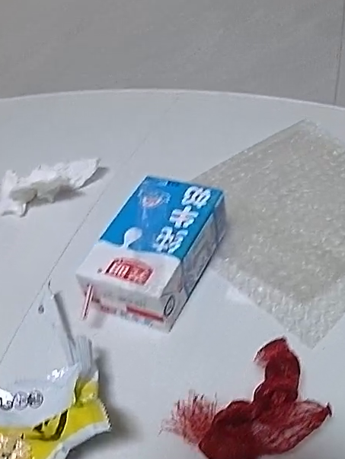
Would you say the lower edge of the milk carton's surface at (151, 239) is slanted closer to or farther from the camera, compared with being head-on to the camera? closer
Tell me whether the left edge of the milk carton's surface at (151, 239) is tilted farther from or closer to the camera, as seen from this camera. farther
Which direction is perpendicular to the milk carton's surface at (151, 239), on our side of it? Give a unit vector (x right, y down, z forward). x=-0.14, y=-0.71, z=-0.69
